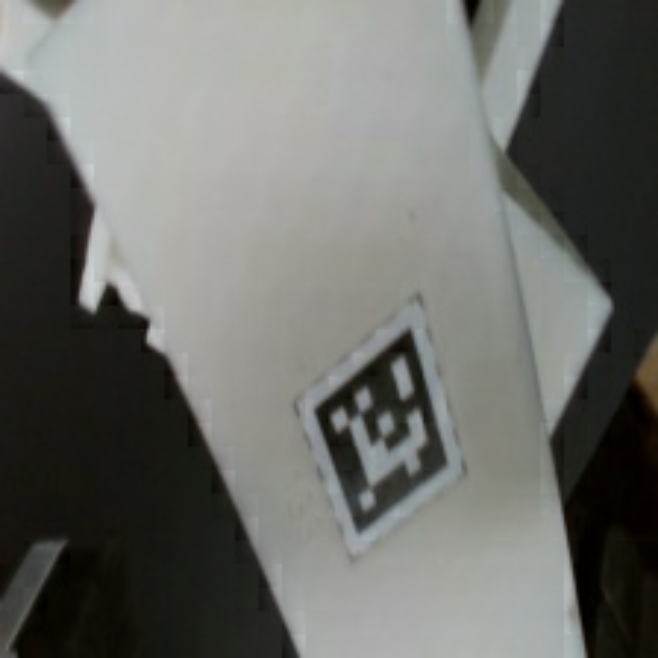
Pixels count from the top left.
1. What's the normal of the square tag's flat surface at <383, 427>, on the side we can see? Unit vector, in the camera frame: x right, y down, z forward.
x=0.10, y=0.42, z=-0.90
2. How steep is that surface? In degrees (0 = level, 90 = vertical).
3°
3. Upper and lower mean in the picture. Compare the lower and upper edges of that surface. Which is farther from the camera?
Lower
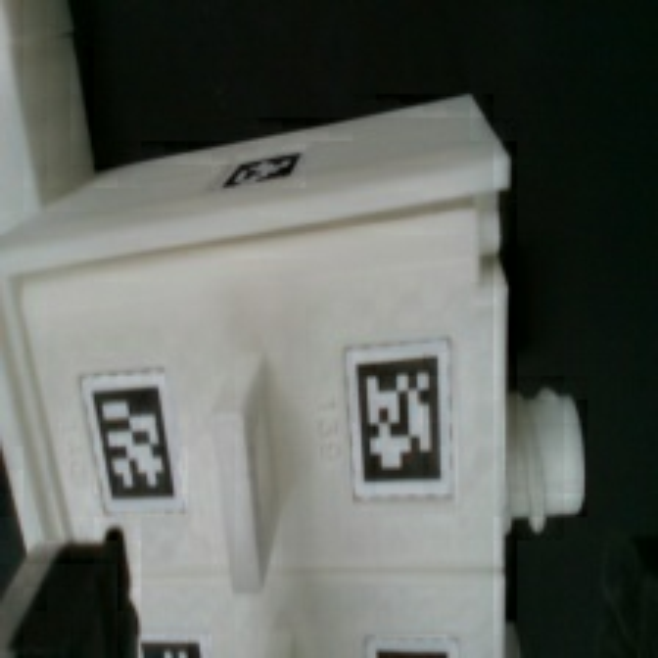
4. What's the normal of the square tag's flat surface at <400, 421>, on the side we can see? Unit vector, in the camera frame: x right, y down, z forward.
x=-0.15, y=0.39, z=-0.91
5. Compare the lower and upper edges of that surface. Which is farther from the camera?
Lower
